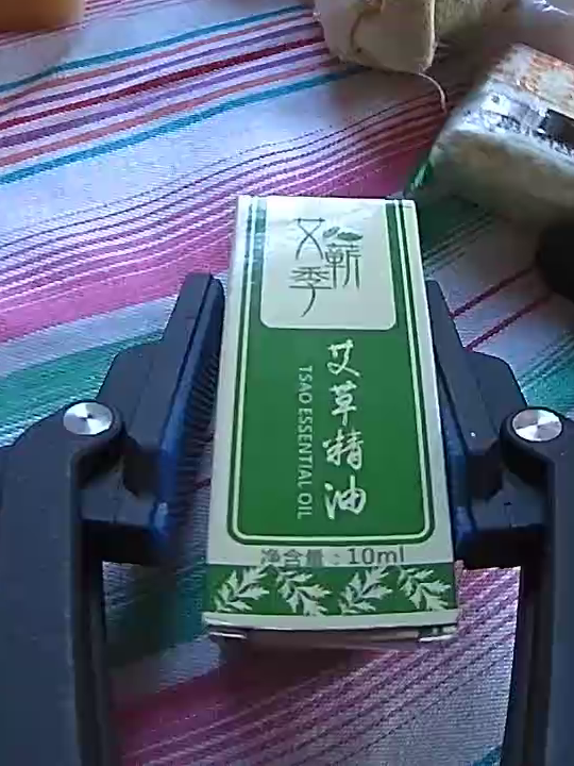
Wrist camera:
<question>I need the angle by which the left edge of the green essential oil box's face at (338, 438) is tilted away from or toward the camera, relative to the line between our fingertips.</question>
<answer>Away by 2 degrees.</answer>
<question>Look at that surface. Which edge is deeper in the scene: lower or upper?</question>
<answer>Upper.</answer>
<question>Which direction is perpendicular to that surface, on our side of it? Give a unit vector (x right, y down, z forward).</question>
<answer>(-0.05, -0.43, -0.90)</answer>
